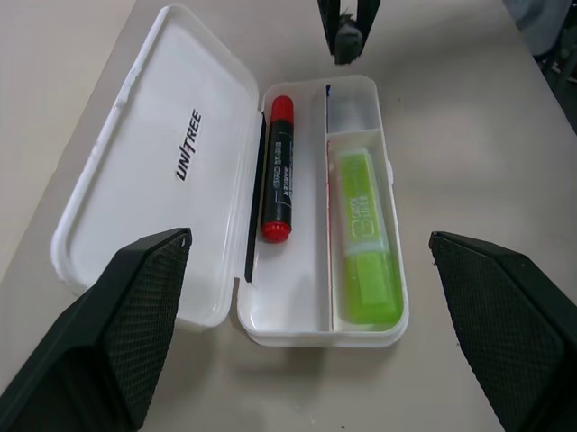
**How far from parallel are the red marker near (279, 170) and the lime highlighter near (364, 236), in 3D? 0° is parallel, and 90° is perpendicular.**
3°.

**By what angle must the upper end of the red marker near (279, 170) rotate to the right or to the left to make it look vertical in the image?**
Turn it 3° left.

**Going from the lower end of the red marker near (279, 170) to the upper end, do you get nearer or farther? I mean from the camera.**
Farther.

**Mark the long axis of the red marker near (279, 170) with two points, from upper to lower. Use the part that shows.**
(282, 95) and (276, 242)

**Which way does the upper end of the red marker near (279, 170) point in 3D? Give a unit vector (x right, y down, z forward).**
[0.02, -0.84, 0.55]

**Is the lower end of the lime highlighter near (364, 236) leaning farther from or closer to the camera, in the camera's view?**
Closer.

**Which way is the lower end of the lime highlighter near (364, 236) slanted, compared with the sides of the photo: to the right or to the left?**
Right.

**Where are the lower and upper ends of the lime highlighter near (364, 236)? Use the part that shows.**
(378, 325) and (350, 150)

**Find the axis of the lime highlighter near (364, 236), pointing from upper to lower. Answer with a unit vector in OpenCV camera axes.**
[0.02, 0.82, -0.58]

